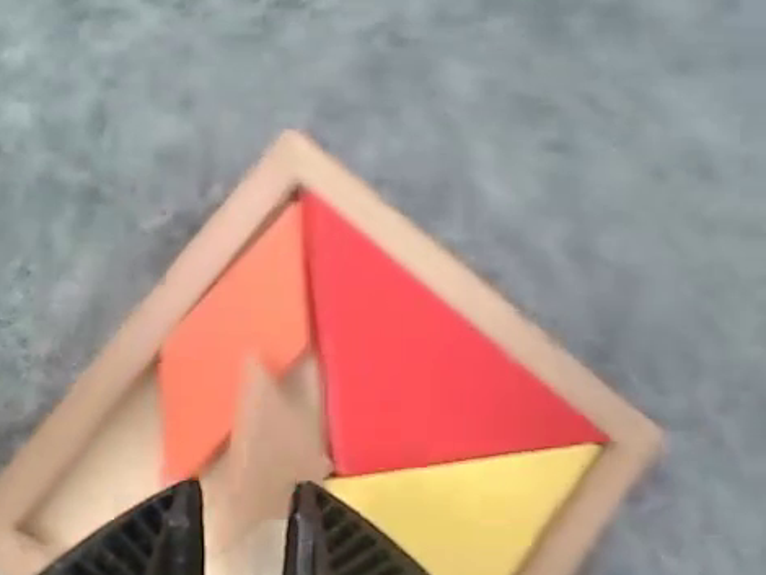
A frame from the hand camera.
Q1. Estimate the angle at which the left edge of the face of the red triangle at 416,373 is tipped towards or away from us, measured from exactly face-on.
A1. Towards by 20 degrees.

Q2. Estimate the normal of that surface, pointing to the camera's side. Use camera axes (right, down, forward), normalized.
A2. x=0.30, y=-0.20, z=-0.93

